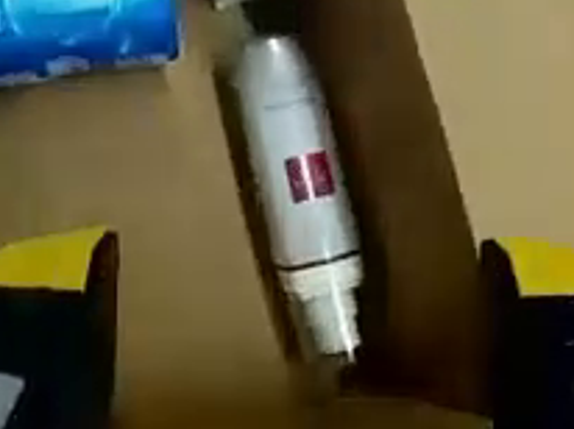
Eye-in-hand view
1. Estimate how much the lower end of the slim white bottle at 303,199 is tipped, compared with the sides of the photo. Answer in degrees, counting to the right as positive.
14
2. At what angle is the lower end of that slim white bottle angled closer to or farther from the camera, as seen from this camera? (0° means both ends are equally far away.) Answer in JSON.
{"direction": "farther", "degrees": 5}
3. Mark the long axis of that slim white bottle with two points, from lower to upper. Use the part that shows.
345,359 and 262,37
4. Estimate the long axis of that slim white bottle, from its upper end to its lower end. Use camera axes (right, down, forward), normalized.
[0.24, 0.97, 0.11]
